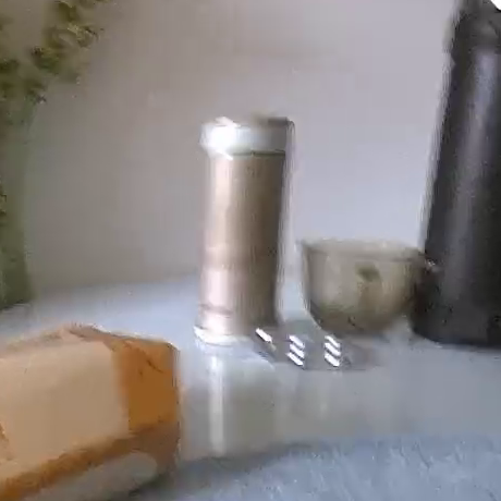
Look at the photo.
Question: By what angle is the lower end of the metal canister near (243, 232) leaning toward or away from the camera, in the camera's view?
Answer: 5° away

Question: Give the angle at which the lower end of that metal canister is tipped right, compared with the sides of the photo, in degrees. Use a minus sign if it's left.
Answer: -4

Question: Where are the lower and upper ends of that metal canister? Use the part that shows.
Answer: (237, 349) and (254, 116)

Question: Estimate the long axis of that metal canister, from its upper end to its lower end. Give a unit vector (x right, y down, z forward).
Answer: x=-0.03, y=0.99, z=0.12

